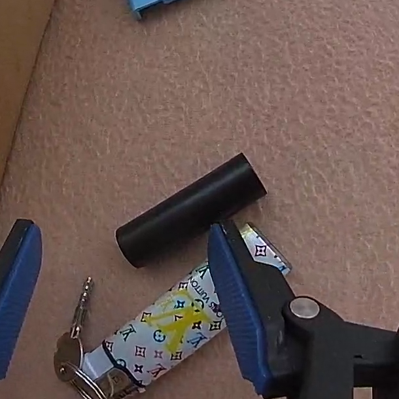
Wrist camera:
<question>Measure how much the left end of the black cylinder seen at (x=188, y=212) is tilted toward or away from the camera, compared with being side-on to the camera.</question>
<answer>away by 8°</answer>
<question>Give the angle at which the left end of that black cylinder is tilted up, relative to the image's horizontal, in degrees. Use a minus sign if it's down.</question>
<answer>-31</answer>
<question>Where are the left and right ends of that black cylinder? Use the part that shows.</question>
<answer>(x=121, y=251) and (x=255, y=172)</answer>
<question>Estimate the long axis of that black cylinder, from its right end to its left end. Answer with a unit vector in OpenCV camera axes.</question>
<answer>[-0.85, 0.51, 0.10]</answer>
